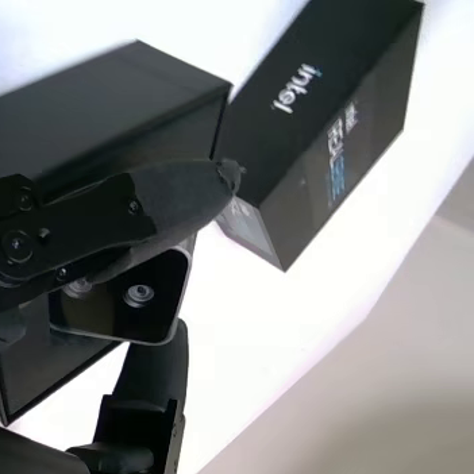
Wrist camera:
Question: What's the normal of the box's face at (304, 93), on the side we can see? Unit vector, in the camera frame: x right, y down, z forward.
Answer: (0.00, -0.32, -0.95)

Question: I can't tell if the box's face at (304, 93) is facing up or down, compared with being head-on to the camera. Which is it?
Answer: up

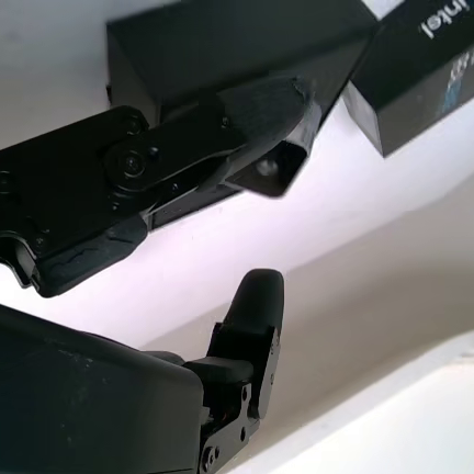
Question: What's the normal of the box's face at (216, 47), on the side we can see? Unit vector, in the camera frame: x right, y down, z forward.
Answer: (0.22, -0.43, -0.87)

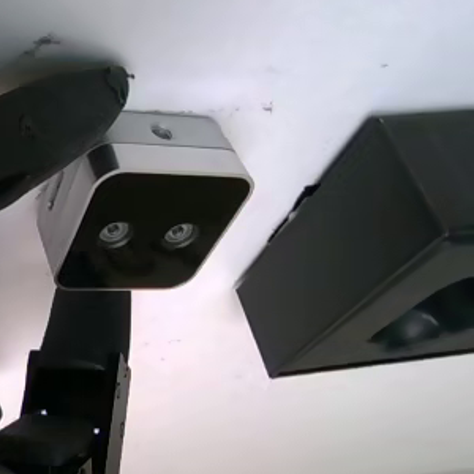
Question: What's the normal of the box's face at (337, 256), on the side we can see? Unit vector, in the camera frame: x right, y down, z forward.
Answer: (-0.86, 0.09, -0.49)

